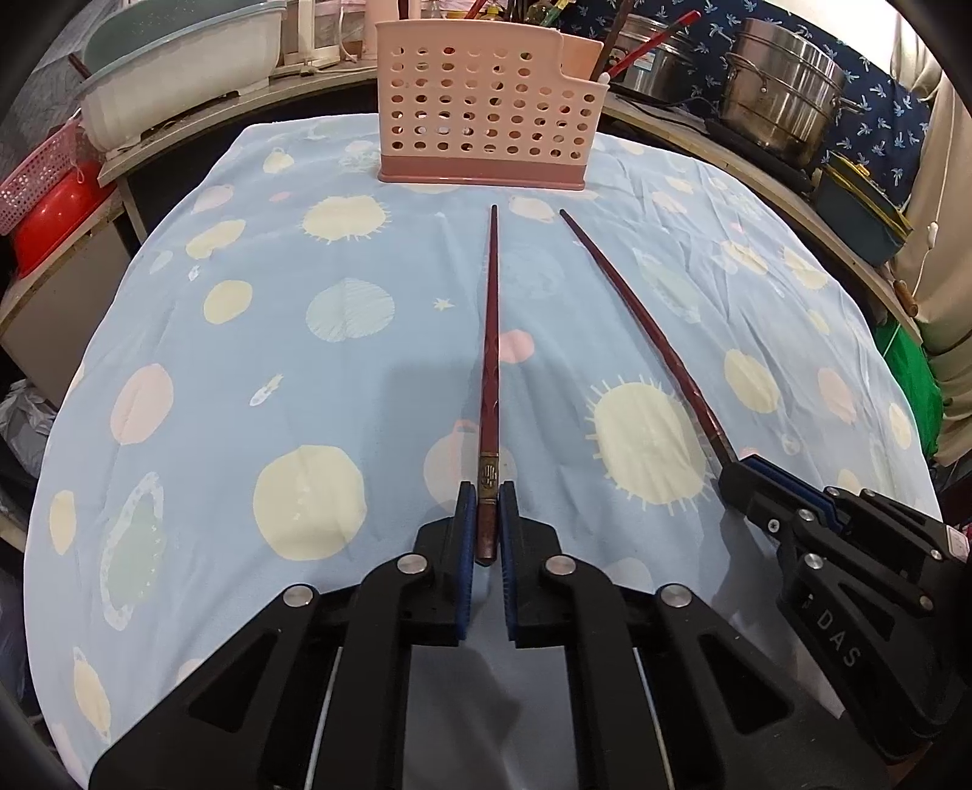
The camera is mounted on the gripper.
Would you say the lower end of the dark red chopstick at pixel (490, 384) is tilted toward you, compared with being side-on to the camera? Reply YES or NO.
YES

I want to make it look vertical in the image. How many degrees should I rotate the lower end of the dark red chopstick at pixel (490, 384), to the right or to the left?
turn it right by 1 degree

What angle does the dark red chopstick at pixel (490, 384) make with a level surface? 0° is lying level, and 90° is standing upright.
1 degree

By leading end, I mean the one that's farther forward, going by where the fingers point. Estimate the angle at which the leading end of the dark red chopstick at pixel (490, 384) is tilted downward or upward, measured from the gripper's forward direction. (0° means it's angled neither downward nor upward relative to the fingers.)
up by 39 degrees

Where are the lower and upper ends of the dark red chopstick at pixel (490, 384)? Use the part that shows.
(486, 564) and (494, 205)

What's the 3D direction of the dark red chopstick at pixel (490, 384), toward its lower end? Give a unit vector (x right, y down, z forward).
(-0.02, 0.81, -0.58)

